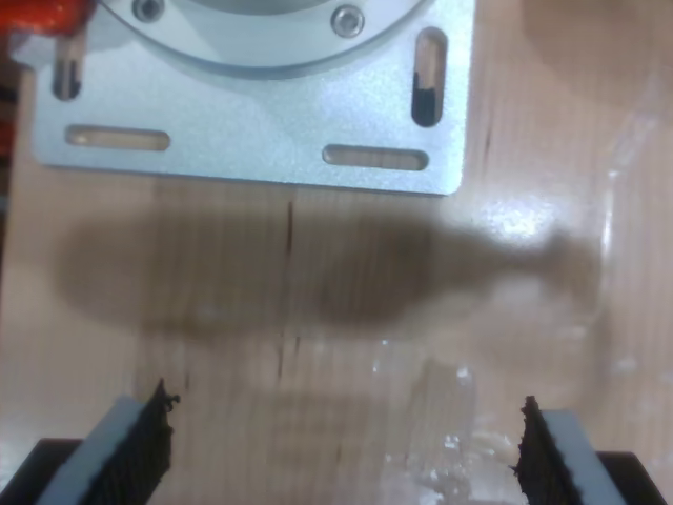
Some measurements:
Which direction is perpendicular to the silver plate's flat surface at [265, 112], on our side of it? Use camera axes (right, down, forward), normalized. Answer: [-0.05, 0.04, -1.00]
